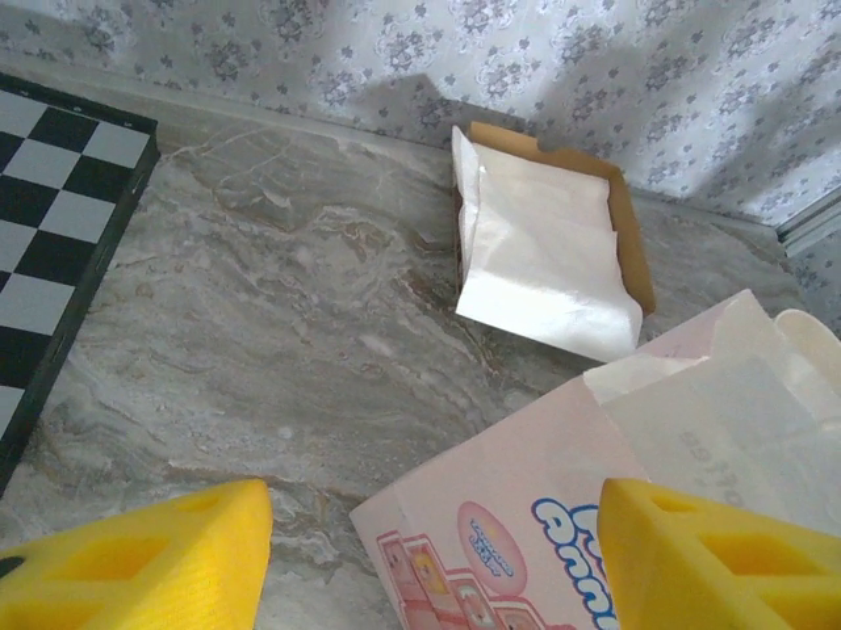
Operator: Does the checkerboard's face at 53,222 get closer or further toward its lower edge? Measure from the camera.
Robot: closer
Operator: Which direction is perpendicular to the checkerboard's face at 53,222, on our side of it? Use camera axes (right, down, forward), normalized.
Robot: (0.35, -0.45, -0.82)
